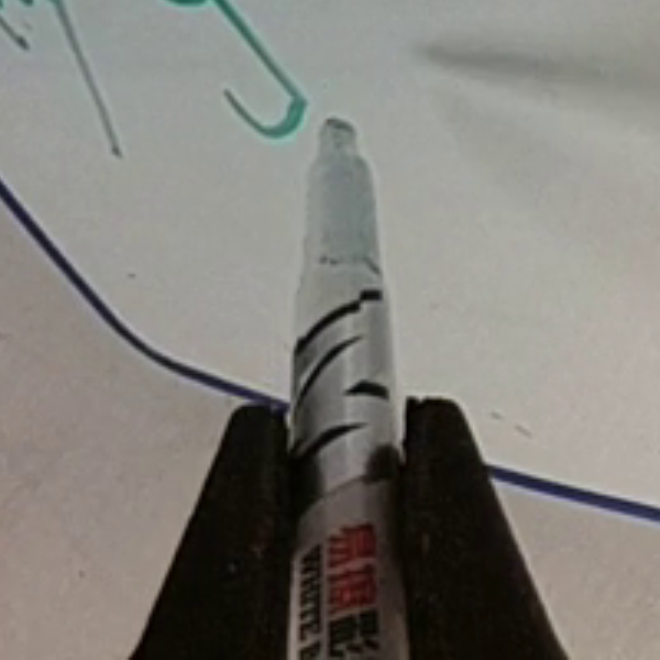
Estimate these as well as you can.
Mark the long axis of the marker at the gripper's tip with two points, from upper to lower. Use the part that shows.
(341, 120) and (348, 659)
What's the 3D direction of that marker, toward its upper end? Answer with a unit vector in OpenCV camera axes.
x=0.00, y=-0.62, z=0.78
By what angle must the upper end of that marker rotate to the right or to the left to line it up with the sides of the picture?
Turn it 1° right
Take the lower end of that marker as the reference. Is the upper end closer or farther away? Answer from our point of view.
Farther away
